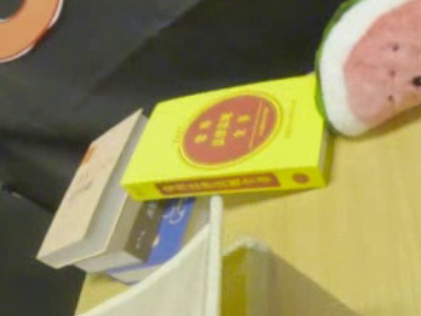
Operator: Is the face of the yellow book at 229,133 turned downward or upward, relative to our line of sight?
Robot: Up
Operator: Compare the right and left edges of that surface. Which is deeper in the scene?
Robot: Left
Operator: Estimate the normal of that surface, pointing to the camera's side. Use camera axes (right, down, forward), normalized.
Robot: x=-0.44, y=-0.60, z=-0.67
